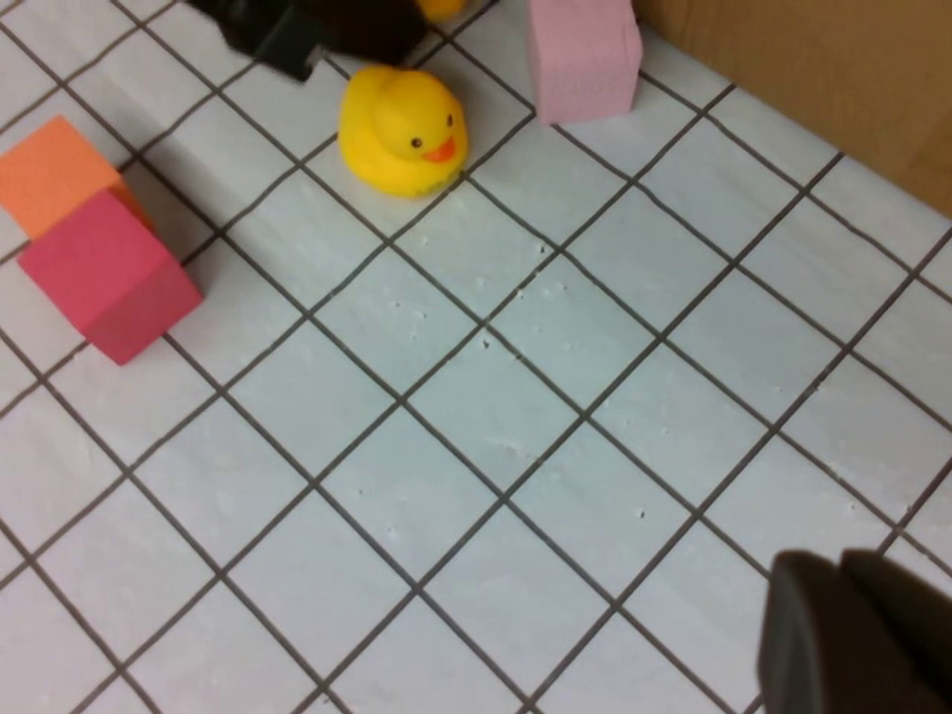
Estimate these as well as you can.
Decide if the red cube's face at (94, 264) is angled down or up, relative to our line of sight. Up.
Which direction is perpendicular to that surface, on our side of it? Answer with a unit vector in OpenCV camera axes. x=-0.01, y=-0.30, z=-0.96
